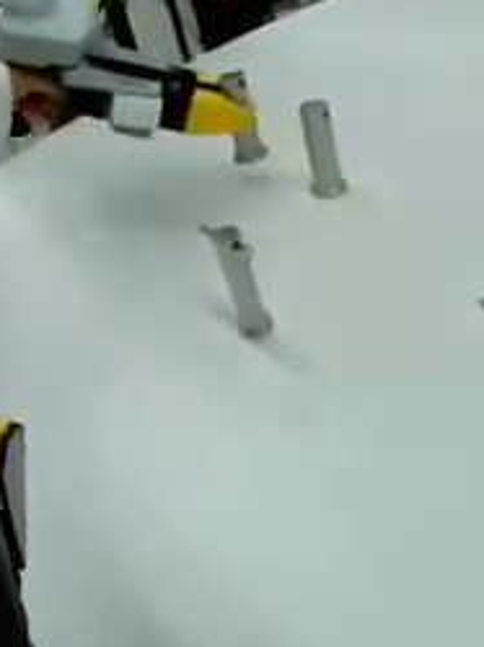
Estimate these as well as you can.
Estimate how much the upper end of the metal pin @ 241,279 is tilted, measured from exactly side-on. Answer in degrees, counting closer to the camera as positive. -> 40
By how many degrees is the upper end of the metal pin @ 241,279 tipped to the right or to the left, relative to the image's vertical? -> To the left by 17°
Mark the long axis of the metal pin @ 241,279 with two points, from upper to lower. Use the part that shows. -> 223,222 and 259,337
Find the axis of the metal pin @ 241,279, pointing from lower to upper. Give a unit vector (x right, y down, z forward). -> [-0.23, -0.68, -0.69]
